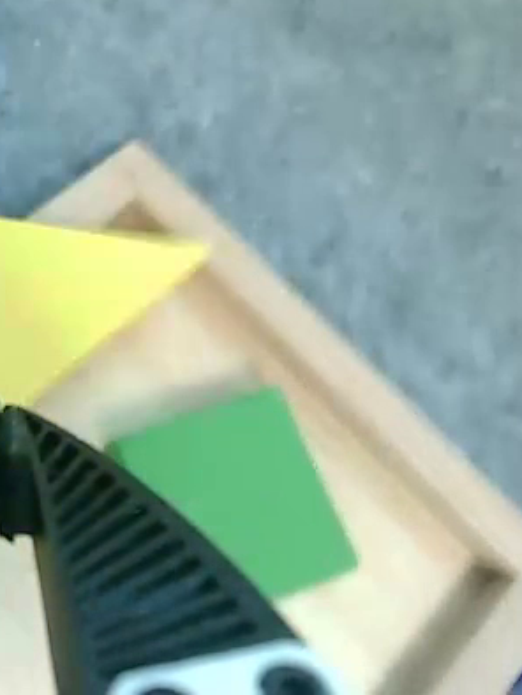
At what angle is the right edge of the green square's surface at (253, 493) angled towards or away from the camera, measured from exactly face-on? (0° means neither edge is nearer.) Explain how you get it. Normal (right, down, forward): [0.40, -0.31, -0.86]
Result: 23 degrees away from the camera.
